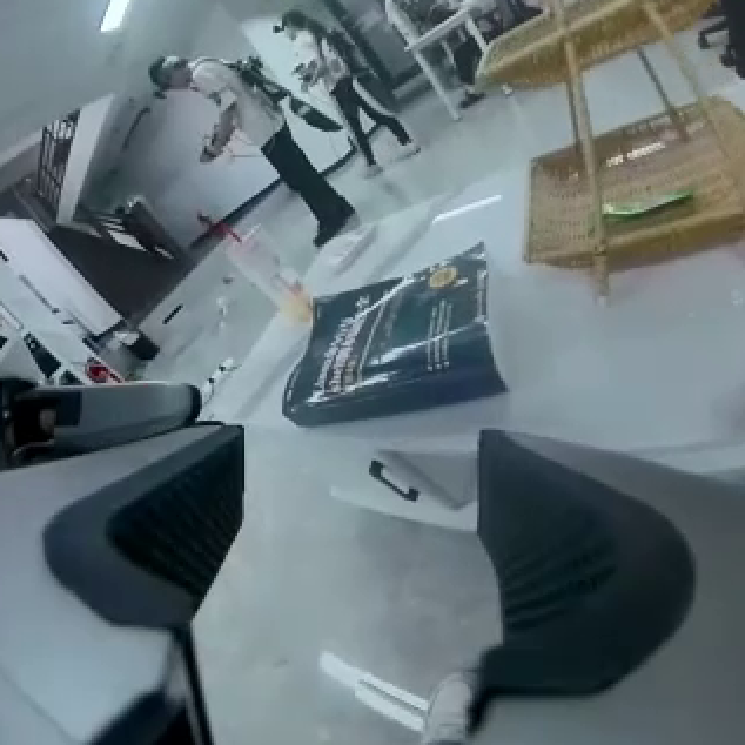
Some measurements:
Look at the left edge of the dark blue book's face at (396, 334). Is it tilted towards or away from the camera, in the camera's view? away
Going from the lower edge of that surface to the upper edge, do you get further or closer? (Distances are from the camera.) further
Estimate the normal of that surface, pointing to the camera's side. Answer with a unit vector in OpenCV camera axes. [-0.55, -0.57, -0.61]
